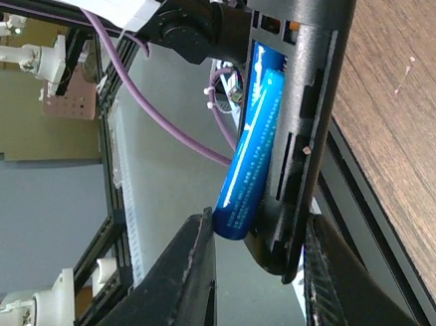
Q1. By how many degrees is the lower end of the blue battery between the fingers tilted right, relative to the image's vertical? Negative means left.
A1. -15

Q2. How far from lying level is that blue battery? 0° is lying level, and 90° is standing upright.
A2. 0 degrees

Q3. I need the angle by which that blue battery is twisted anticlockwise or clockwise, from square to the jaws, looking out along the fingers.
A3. Clockwise by 16 degrees

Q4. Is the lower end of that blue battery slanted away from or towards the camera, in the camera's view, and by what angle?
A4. Away by 15 degrees

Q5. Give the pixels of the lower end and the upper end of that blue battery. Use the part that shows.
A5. 230,239 and 276,71

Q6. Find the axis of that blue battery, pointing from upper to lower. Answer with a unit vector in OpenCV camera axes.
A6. x=-0.24, y=0.93, z=0.29

